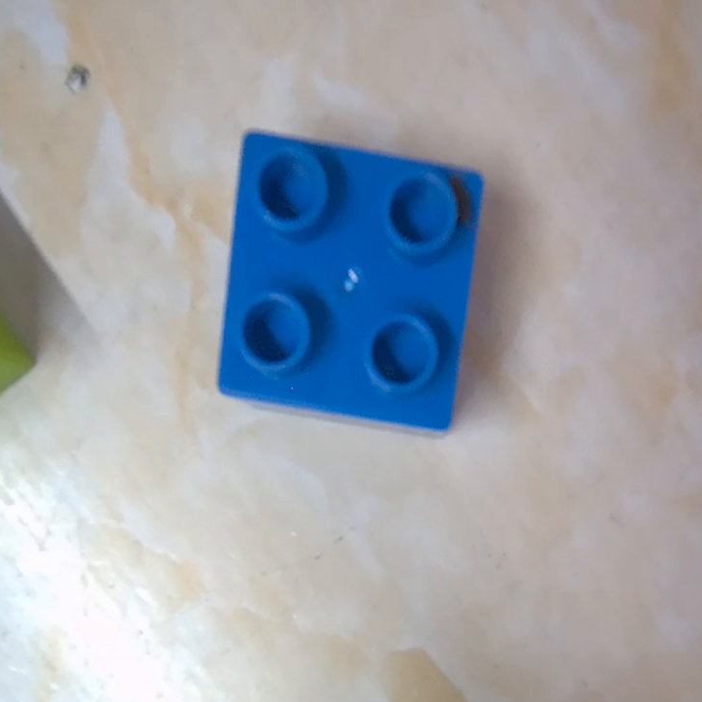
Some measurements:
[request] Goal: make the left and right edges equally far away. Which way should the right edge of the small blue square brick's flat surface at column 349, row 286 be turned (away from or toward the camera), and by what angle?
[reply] Turn it away from the camera by 5 degrees.
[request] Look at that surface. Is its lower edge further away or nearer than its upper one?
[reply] Nearer.
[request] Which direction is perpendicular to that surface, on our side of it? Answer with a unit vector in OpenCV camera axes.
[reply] (-0.08, -0.19, -0.98)
